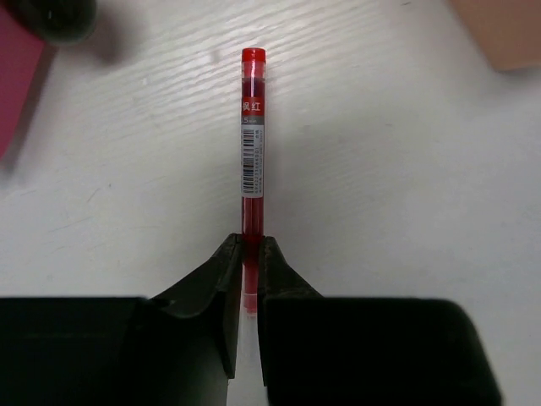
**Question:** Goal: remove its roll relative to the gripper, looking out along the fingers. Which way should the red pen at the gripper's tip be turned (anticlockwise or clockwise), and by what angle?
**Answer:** Turn it 2° anticlockwise

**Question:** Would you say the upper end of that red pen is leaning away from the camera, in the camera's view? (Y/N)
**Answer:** N

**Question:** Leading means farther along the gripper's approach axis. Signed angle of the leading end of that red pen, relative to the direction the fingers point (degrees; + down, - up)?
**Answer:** -54

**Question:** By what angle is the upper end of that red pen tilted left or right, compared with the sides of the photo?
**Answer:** 1° right

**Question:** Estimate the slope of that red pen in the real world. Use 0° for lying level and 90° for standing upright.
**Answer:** 1°

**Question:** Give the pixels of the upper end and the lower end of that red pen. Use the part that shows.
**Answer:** 254,48 and 250,312

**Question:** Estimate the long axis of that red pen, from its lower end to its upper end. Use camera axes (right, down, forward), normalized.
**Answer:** [0.03, -0.97, -0.24]

